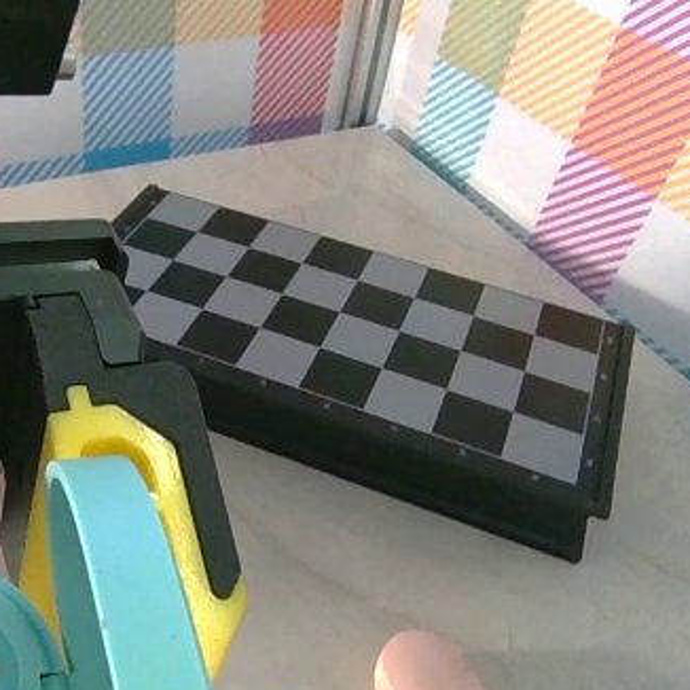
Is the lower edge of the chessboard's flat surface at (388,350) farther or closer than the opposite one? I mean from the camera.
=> Closer.
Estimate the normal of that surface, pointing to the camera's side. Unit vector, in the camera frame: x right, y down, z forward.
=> [0.18, -0.76, -0.62]
